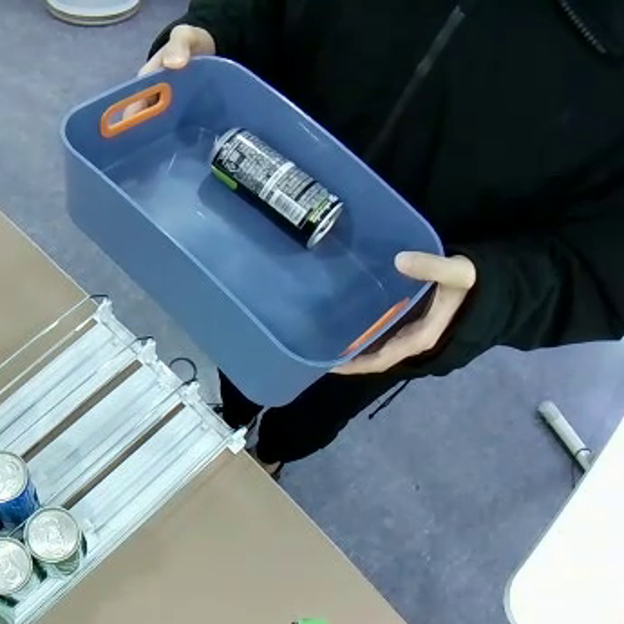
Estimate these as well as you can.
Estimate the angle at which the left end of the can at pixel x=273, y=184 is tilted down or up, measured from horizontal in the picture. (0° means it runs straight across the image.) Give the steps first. Ends: left x=214, y=143; right x=331, y=227
Result: 36° up
